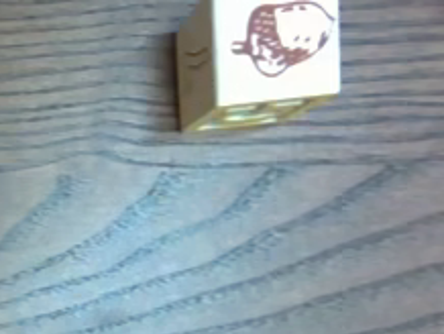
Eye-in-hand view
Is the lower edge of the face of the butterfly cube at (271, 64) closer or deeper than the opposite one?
closer

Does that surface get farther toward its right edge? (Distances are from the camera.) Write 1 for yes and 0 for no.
1

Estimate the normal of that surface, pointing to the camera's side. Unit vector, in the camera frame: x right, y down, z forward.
[0.35, -0.14, -0.92]

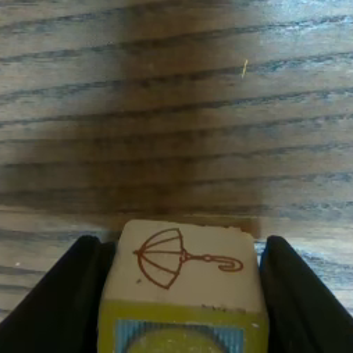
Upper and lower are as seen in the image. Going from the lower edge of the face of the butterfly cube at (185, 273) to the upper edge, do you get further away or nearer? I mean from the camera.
further away

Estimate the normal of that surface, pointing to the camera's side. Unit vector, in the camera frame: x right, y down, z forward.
[0.07, -0.90, -0.44]

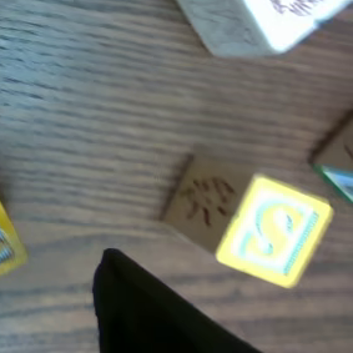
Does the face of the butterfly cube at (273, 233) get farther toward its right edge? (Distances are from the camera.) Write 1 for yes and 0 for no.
1

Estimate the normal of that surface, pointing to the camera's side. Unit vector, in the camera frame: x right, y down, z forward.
[0.53, 0.25, -0.81]

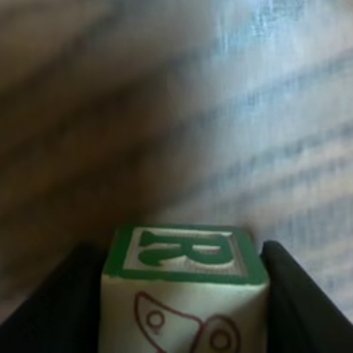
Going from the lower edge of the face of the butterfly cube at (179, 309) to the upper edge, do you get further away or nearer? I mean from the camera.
nearer

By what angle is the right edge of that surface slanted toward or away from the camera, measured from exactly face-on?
1° toward the camera

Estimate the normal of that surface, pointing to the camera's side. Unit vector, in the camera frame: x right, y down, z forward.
[-0.01, 0.19, -0.98]

